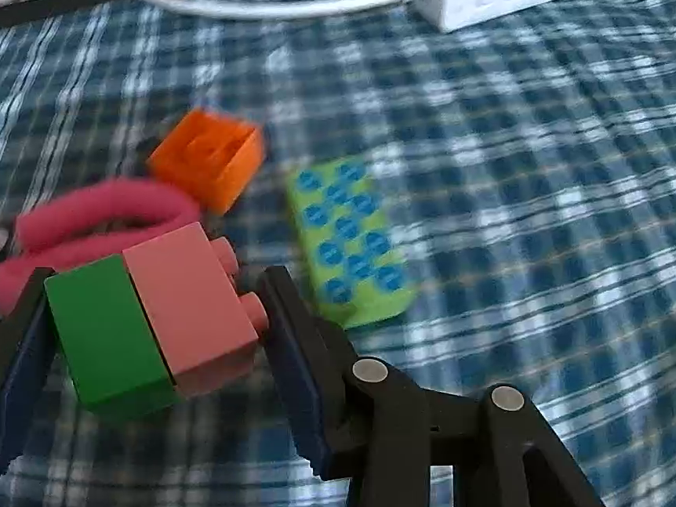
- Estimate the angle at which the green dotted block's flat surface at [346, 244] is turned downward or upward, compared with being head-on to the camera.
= 33° up
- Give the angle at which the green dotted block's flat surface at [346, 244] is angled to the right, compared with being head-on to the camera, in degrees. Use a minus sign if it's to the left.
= 4
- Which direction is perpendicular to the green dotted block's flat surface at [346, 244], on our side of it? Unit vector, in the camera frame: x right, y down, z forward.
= (0.05, -0.52, -0.85)
